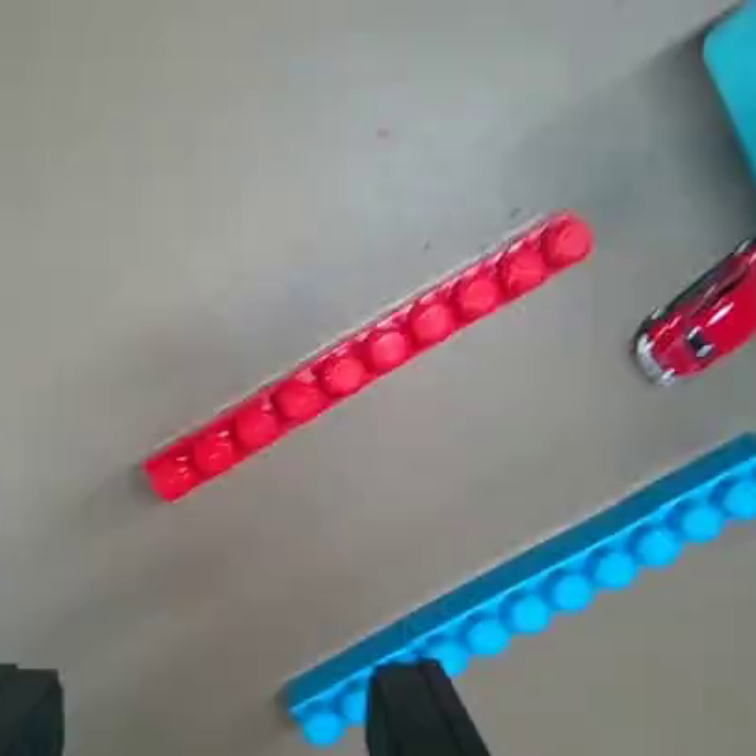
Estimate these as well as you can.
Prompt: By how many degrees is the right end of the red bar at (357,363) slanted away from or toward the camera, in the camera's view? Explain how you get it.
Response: Ends: right (587,224); left (152,487)
Axis, left to right (right, down, forward): x=0.85, y=-0.51, z=0.13
Result: away by 7 deg

